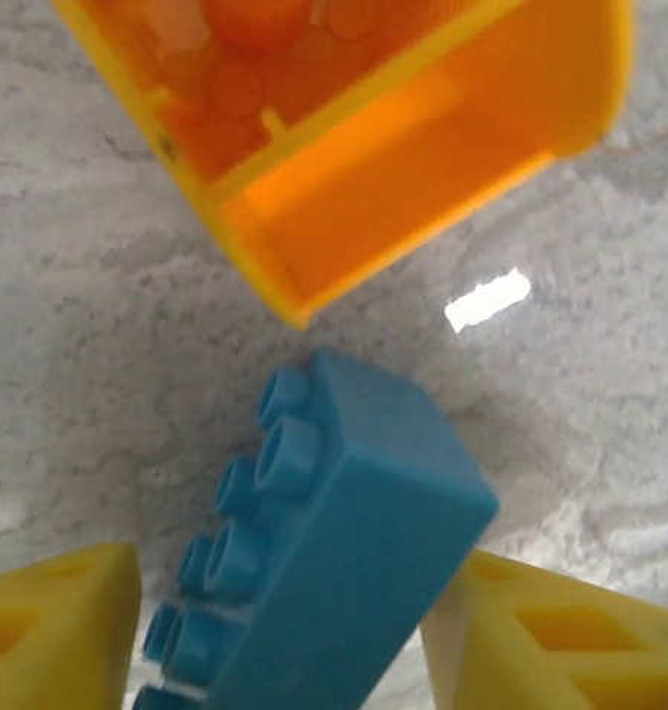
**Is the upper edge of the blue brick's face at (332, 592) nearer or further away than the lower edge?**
nearer

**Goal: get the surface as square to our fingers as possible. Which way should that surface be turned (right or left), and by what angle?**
turn it left by 3°

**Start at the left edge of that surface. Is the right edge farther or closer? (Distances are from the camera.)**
farther

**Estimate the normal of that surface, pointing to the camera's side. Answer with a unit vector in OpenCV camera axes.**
(0.14, 0.36, -0.92)

